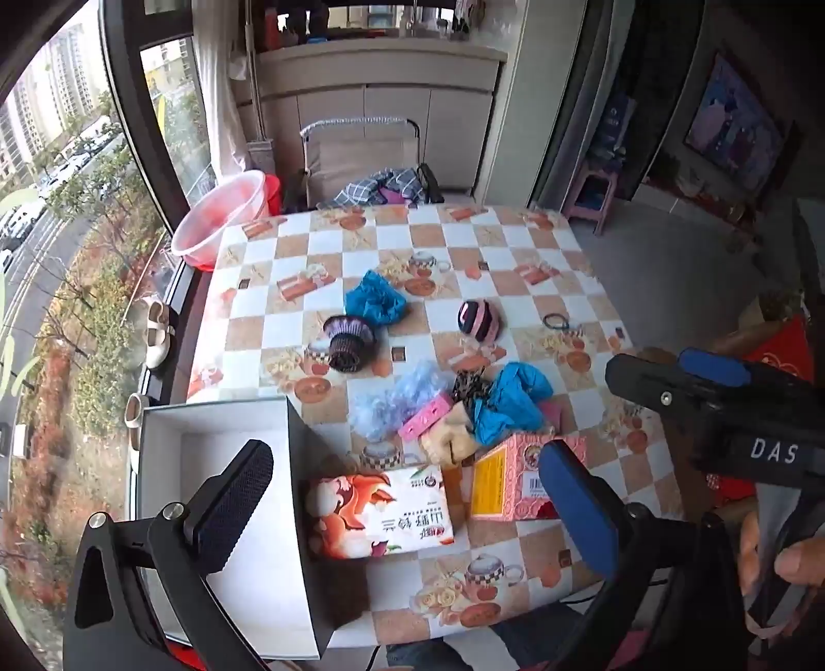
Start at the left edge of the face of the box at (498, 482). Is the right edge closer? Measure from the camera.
Yes
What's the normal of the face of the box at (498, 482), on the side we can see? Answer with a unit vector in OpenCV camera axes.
[-0.99, -0.11, -0.03]
